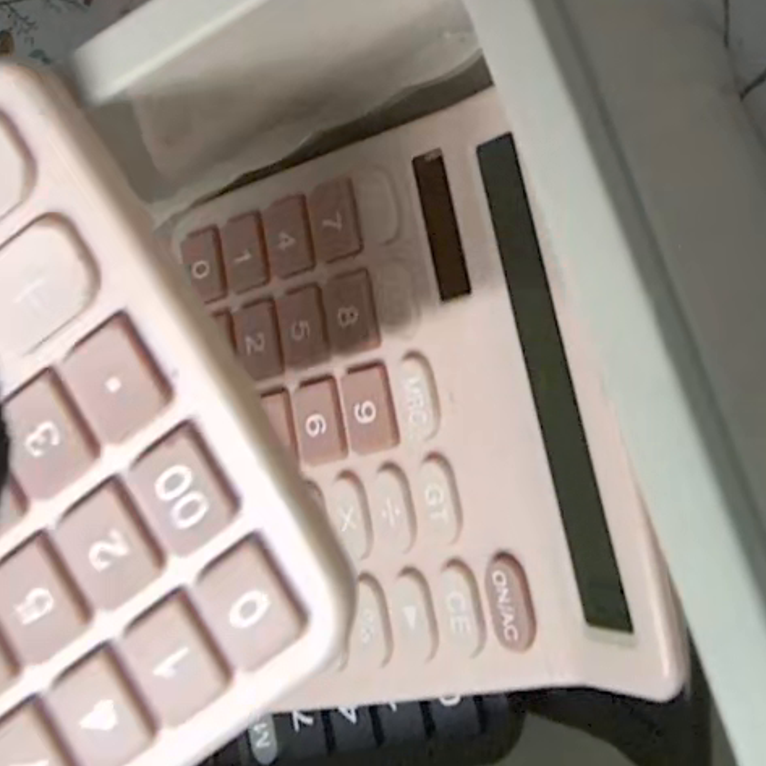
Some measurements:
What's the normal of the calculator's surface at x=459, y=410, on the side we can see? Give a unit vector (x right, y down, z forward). x=-0.58, y=0.25, z=-0.77
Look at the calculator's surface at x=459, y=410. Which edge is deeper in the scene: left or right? Left.
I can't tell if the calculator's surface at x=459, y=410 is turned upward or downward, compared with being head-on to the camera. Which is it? Down.
